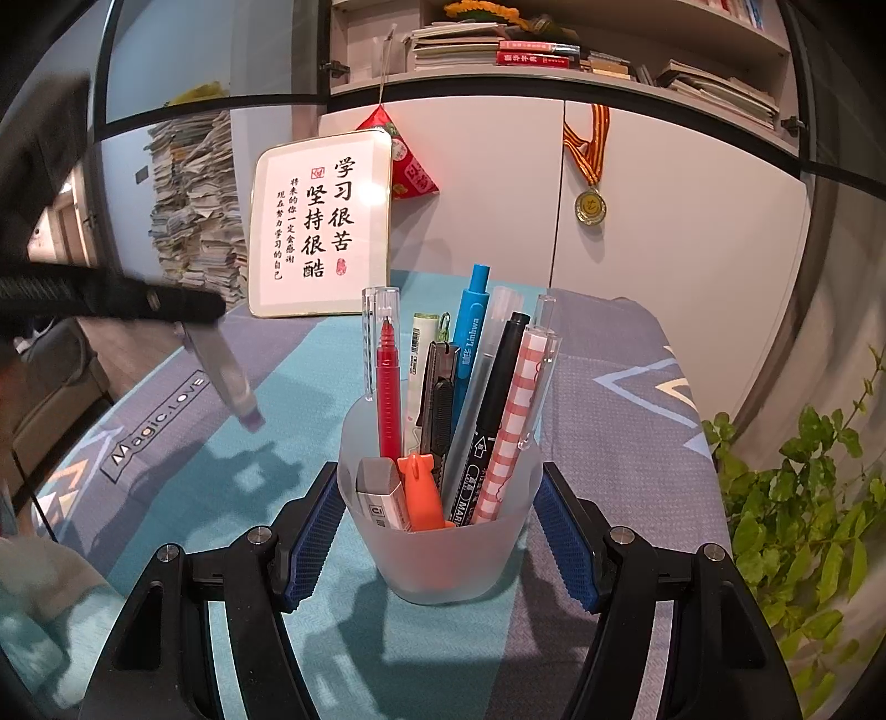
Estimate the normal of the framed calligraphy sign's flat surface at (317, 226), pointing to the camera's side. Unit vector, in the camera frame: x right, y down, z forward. [-0.02, 0.15, -0.99]
